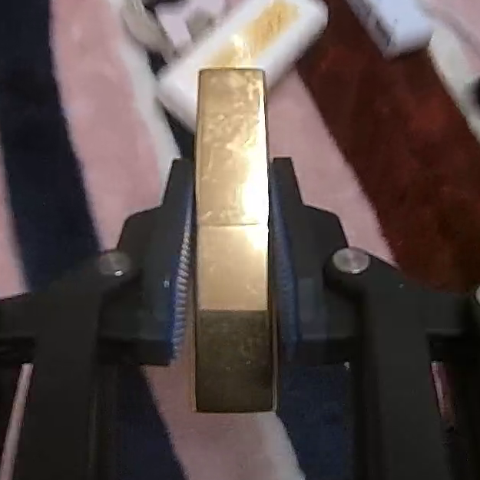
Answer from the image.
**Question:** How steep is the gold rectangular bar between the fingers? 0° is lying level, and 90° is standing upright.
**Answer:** 5°

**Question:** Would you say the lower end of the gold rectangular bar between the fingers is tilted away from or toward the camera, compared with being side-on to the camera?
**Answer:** toward

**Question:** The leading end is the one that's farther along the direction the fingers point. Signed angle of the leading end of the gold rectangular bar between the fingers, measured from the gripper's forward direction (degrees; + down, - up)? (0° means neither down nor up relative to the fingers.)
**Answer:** -43

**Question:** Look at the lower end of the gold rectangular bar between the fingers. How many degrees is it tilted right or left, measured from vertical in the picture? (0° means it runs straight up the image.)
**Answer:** 1° right

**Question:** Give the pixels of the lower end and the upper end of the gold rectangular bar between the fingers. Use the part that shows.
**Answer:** [236, 414] and [229, 41]

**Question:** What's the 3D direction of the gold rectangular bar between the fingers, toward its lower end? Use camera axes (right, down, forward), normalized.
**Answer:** (0.02, 0.99, -0.15)

